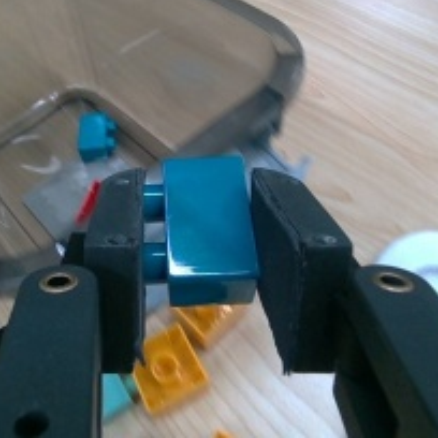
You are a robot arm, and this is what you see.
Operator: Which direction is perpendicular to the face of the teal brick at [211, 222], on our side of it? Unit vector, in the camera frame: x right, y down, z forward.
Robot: [0.12, -0.54, -0.84]
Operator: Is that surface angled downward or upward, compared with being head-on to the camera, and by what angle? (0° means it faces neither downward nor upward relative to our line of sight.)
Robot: 32° up
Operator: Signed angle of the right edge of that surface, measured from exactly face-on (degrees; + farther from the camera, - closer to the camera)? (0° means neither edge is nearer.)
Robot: 7
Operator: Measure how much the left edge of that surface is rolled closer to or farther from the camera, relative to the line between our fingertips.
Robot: 0°
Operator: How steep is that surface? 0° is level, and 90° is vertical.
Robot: 9°
